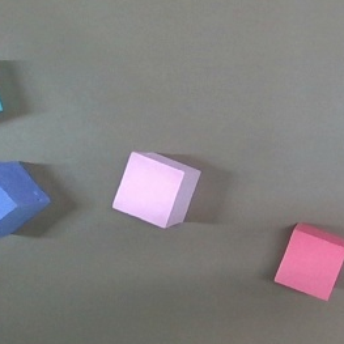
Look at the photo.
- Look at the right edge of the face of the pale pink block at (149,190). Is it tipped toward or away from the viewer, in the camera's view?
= toward the viewer
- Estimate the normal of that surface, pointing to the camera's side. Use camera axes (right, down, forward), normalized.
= x=-0.32, y=0.03, z=-0.95
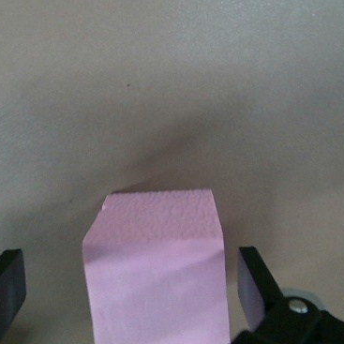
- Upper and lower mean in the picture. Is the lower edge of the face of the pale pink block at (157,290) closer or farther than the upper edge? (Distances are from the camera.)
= farther
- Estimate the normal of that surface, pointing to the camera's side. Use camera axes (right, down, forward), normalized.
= x=0.00, y=0.26, z=-0.97
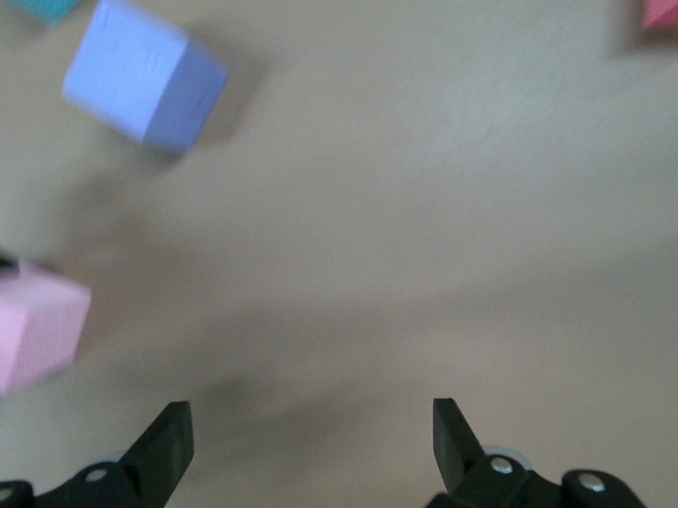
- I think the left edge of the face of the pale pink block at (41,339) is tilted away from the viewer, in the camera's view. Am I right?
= no
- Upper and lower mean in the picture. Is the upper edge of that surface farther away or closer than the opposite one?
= closer
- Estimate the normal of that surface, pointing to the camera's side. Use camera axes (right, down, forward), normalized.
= x=0.95, y=0.31, z=0.01
